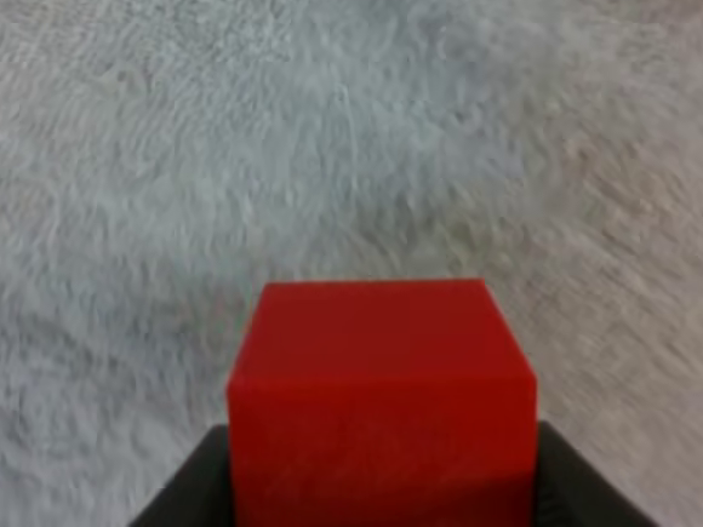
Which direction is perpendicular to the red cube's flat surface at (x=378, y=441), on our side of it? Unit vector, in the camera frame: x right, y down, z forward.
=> [0.02, 0.21, -0.98]
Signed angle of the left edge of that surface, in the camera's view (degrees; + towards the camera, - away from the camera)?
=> 4
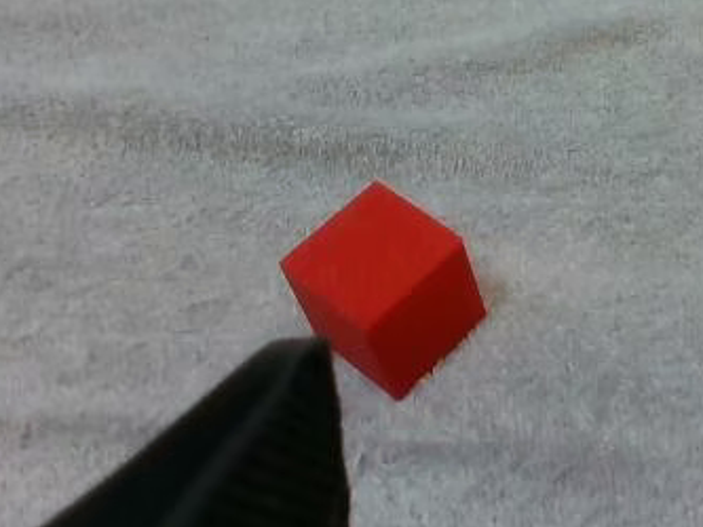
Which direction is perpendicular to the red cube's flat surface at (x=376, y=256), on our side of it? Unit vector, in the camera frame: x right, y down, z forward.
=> [-0.23, -0.60, -0.77]
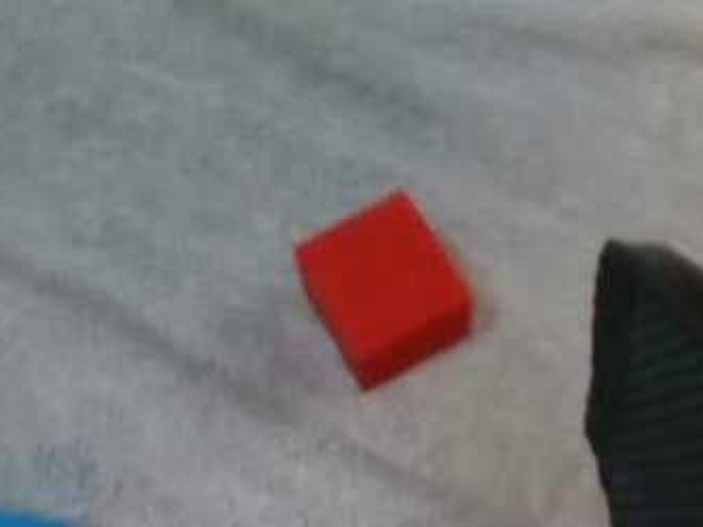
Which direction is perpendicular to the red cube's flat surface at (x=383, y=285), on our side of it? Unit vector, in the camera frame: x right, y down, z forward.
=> [-0.02, -0.31, -0.95]
